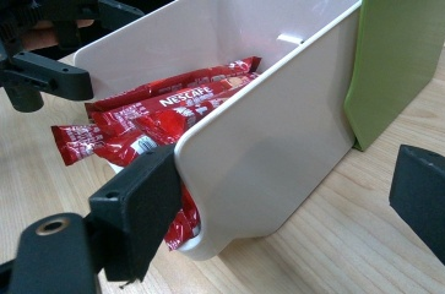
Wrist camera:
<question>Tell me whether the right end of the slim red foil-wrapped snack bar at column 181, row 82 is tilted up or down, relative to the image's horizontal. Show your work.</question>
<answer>Ends: right column 260, row 61; left column 92, row 106
Result: Up.</answer>
